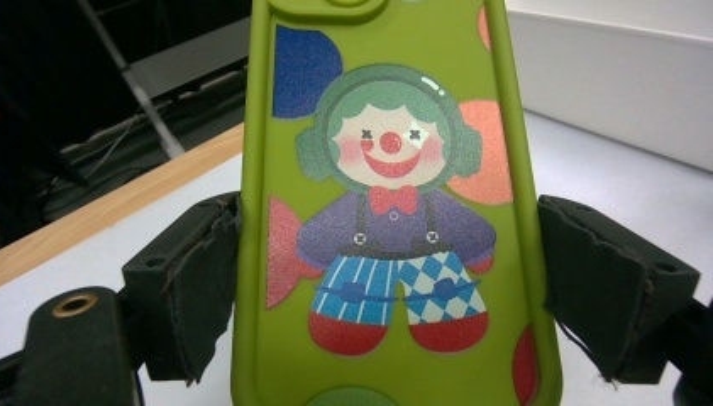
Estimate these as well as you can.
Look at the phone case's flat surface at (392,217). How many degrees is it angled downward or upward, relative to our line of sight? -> 12° up
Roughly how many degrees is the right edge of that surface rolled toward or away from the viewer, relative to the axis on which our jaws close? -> 2° away
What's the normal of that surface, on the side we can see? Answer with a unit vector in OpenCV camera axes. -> x=0.04, y=-0.24, z=-0.97
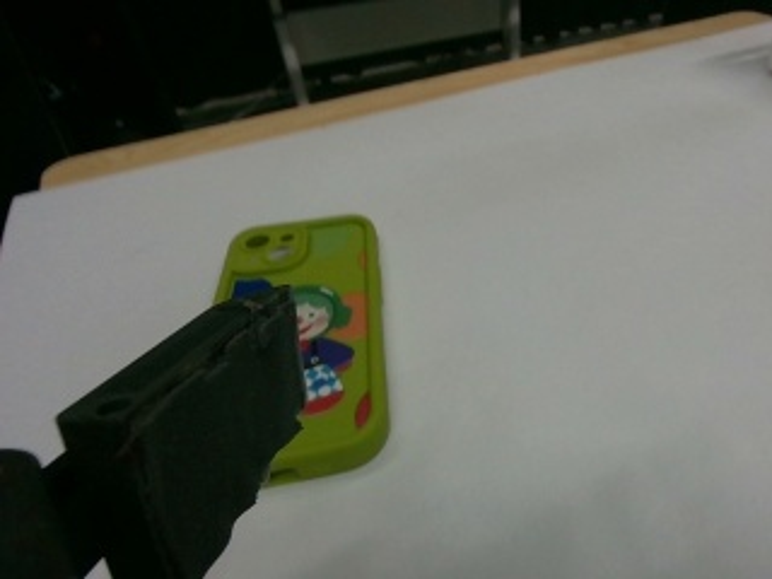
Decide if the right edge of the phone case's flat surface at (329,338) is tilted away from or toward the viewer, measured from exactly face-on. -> toward
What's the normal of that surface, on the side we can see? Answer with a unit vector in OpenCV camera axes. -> x=-0.15, y=-0.74, z=-0.65
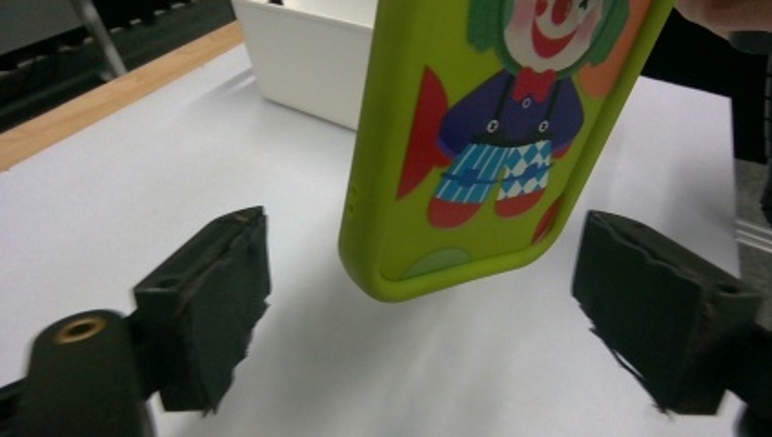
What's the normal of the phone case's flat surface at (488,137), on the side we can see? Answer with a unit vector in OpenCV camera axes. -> x=0.50, y=0.52, z=-0.69
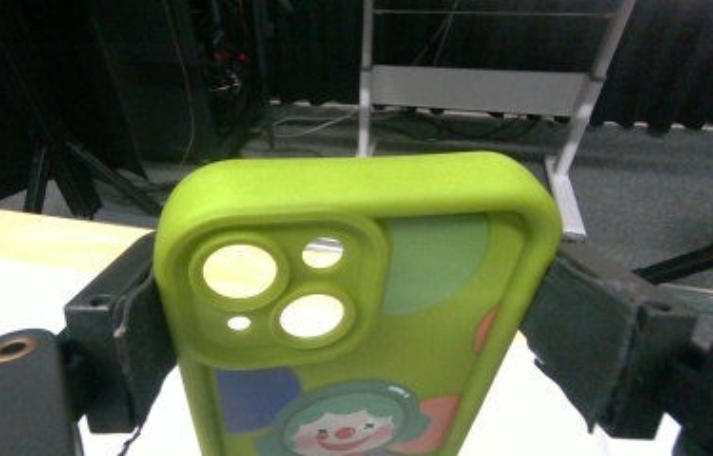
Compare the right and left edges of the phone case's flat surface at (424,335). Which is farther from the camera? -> right
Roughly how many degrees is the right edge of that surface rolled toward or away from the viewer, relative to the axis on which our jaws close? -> 6° away
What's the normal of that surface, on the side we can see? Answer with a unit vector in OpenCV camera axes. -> x=0.20, y=0.53, z=-0.83
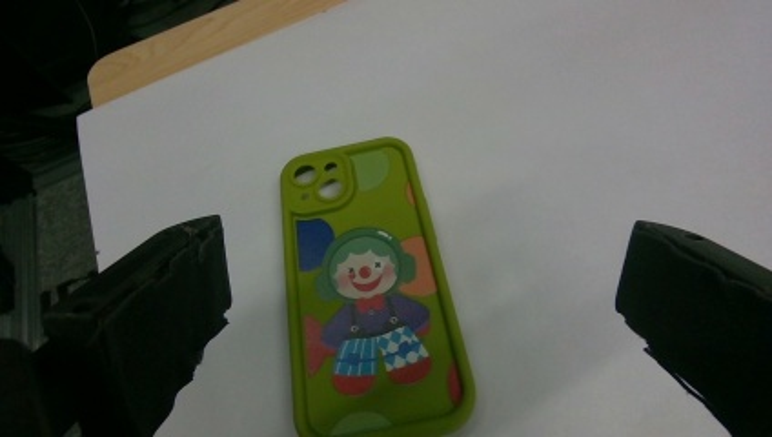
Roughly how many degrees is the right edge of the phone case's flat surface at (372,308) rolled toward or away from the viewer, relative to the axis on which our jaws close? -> 7° toward
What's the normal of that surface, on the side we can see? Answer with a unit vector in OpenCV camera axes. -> x=-0.12, y=-0.47, z=-0.88
